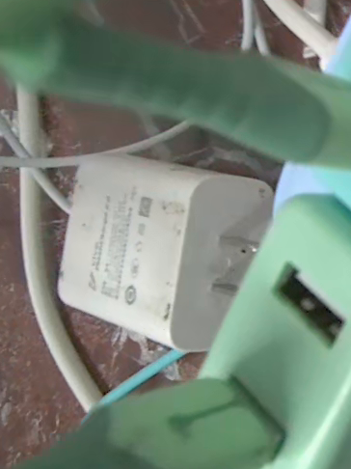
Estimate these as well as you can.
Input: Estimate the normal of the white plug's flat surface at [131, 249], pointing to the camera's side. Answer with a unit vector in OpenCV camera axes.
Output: (-0.86, -0.04, -0.51)
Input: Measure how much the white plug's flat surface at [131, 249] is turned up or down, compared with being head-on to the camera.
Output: Up by 3°.
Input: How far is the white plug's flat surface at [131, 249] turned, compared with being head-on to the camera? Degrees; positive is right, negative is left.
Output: -62
